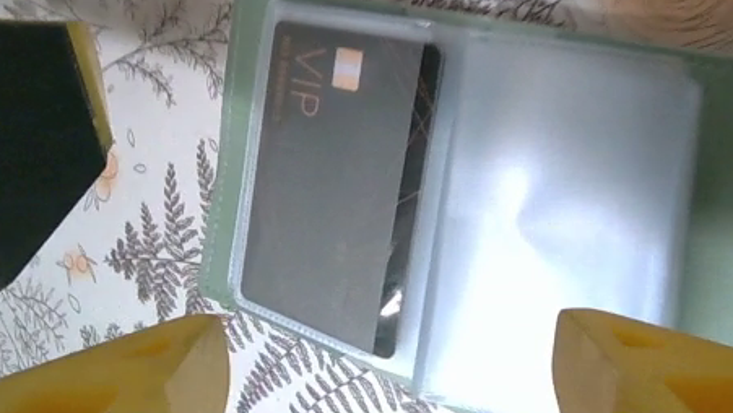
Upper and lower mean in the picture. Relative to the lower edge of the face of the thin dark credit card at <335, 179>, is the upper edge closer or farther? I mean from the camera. closer
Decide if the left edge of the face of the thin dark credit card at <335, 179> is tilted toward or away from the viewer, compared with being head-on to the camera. away
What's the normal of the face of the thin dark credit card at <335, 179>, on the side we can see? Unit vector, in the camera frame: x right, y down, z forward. (-0.50, 0.18, -0.85)
